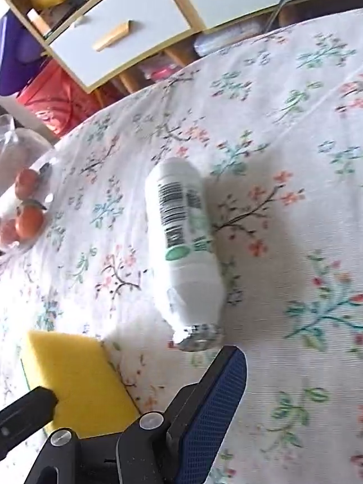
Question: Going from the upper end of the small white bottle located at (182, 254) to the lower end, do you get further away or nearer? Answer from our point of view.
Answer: Nearer.

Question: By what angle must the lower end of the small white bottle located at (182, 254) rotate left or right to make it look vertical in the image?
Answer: Turn it 7° left.

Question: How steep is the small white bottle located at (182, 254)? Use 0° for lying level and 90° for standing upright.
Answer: 4°.

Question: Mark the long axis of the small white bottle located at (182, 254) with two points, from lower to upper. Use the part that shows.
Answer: (198, 350) and (174, 157)

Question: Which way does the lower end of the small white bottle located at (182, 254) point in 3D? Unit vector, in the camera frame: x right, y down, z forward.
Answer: x=0.11, y=0.86, z=-0.50

